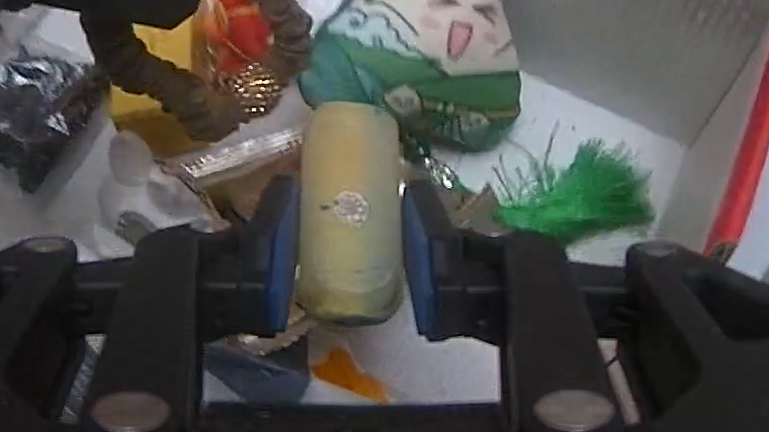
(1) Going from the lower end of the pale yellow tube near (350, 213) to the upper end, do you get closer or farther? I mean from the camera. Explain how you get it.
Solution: Ends: upper (350, 102); lower (351, 324)
Axis, lower to upper (right, down, forward): x=-0.03, y=-0.88, z=0.47
Result: farther
